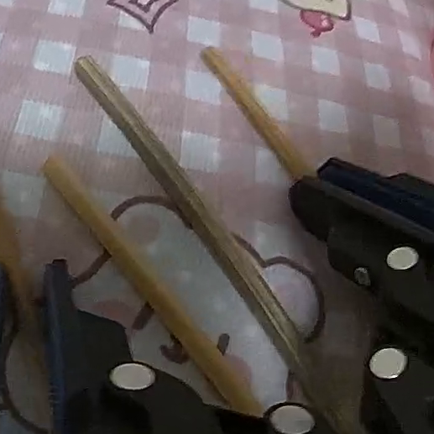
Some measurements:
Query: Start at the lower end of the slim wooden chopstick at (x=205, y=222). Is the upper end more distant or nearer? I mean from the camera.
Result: More distant
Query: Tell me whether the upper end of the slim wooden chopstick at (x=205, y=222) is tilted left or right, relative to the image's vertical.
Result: Left
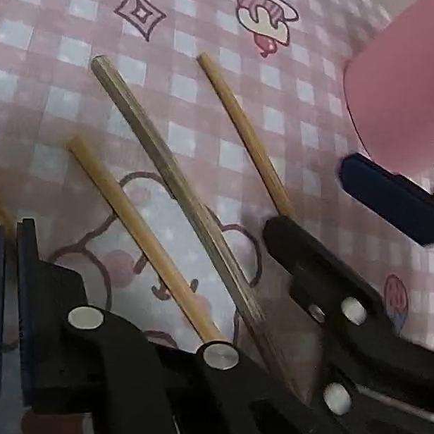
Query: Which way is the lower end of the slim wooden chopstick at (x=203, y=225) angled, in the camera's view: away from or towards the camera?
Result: Away
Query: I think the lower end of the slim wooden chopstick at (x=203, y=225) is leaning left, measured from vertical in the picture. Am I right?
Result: No
